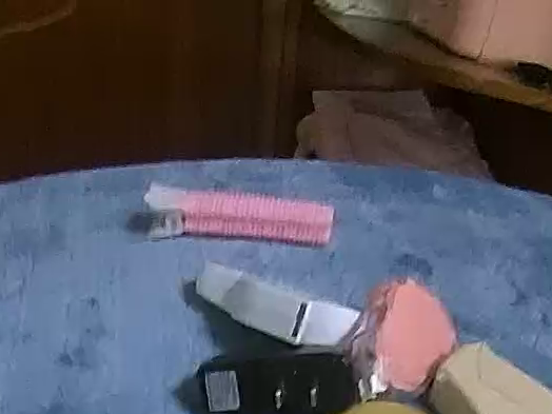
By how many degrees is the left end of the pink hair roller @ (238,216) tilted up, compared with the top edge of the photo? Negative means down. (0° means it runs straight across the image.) 6
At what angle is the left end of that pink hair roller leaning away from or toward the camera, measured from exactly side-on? 4° away
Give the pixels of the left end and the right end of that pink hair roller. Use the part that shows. (144,210) and (332,228)
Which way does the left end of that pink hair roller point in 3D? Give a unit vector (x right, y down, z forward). [-0.99, -0.13, 0.02]
